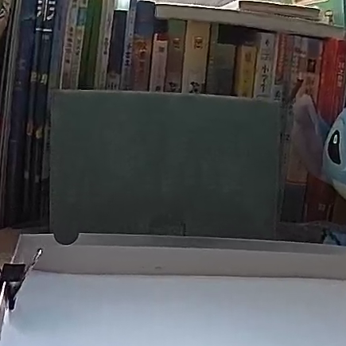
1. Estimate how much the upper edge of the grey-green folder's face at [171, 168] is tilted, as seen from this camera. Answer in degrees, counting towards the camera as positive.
-3
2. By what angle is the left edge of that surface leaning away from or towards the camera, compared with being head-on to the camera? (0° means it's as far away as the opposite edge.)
11 degrees towards the camera
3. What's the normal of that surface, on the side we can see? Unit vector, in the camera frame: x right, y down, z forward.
(0.19, -0.05, -0.98)
